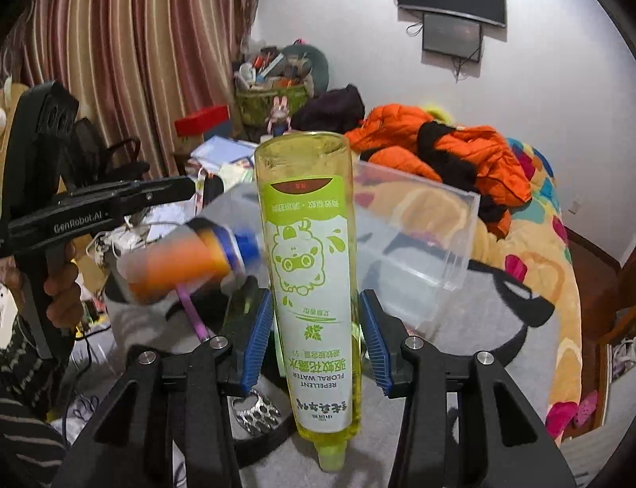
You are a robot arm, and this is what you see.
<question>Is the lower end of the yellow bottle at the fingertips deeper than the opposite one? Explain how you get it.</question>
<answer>Ends: lower column 335, row 470; upper column 299, row 133
Axis, upper to lower (right, down, forward): x=0.10, y=0.99, z=0.07
Result: yes</answer>
